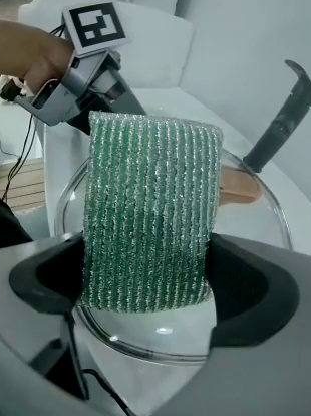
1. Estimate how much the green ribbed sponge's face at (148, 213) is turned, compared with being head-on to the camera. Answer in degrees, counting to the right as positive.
6
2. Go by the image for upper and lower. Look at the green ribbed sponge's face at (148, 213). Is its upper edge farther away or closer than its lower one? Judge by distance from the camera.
closer
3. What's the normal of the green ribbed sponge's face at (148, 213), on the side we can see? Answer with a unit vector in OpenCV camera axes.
[0.15, 0.19, -0.97]
